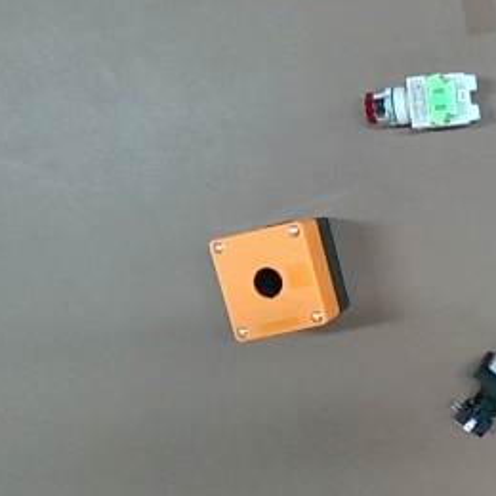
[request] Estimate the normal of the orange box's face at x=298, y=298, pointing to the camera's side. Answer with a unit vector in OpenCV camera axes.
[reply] (-0.42, 0.08, -0.90)
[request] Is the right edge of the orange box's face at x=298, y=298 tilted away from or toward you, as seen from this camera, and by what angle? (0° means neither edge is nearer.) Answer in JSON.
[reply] {"direction": "toward", "degrees": 22}
